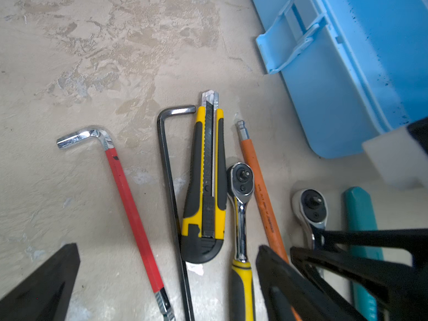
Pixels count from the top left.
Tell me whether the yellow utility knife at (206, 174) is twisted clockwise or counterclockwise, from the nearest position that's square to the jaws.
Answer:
CW
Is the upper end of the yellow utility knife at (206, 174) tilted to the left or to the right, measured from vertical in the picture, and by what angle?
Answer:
4 degrees right
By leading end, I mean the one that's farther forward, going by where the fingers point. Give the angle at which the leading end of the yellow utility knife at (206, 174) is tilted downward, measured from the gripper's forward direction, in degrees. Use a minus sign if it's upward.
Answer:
-46
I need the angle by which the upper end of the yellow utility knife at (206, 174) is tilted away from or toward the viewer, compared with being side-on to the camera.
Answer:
15 degrees away
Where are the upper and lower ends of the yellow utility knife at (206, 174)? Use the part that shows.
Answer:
(212, 90) and (199, 264)
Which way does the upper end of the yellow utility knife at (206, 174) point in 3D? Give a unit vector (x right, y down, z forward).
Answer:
x=0.07, y=-0.96, z=0.29
